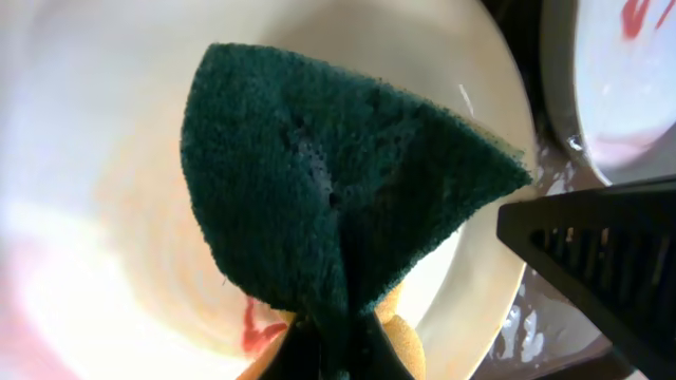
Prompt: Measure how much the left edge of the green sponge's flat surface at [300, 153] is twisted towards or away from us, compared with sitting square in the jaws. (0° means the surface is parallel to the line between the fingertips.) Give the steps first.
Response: Normal (right, down, forward): x=0.00, y=0.00, z=-1.00
Line between the fingertips: x=1.00, y=0.01, z=0.00
Result: 0 degrees.

